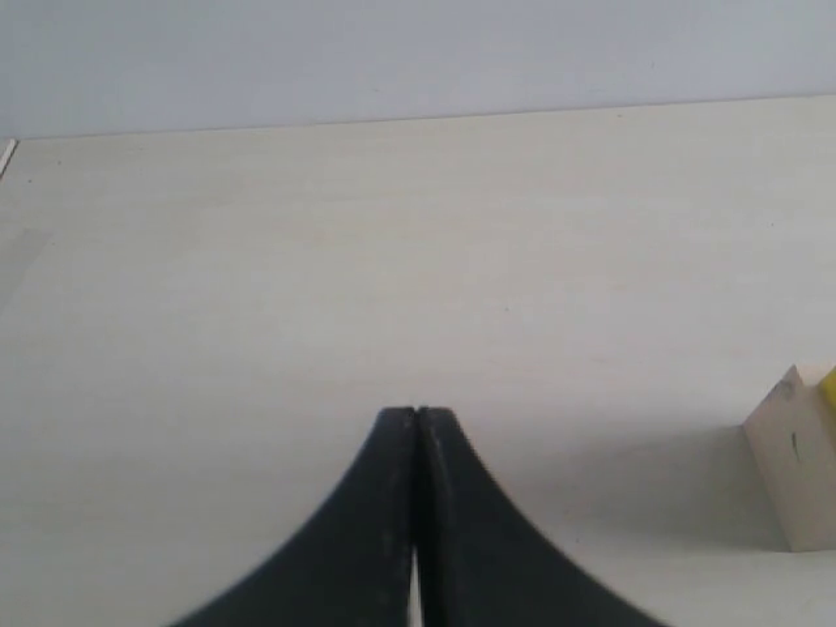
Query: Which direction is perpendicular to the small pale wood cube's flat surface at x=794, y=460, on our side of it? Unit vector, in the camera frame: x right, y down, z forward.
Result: x=-1.00, y=0.07, z=0.00
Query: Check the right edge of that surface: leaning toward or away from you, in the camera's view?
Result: toward
